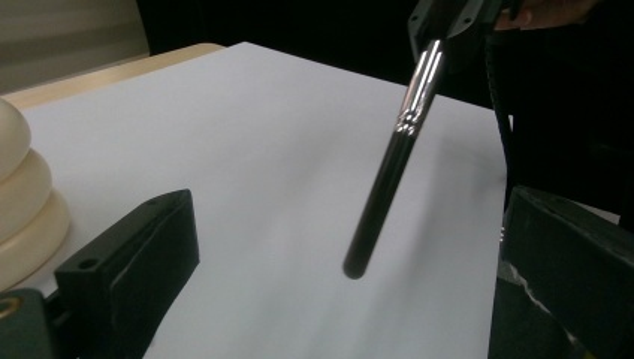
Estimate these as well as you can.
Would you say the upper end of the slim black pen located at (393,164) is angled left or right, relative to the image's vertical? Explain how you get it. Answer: Ends: upper (439,40); lower (351,277)
Result: Right.
